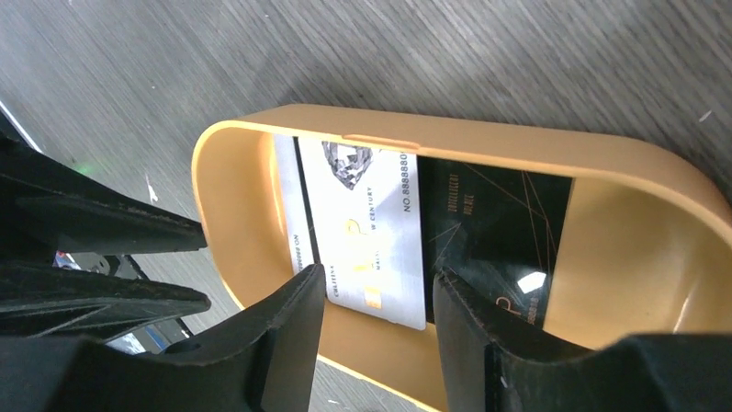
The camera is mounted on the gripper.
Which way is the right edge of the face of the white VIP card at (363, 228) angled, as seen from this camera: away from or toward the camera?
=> Toward the camera
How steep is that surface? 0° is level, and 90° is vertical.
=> 3°
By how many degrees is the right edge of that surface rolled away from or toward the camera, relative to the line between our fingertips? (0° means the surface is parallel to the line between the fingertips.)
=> 28° toward the camera
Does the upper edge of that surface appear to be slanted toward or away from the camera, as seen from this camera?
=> Toward the camera
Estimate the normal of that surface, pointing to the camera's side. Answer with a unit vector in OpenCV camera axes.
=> (-0.51, 0.41, -0.76)
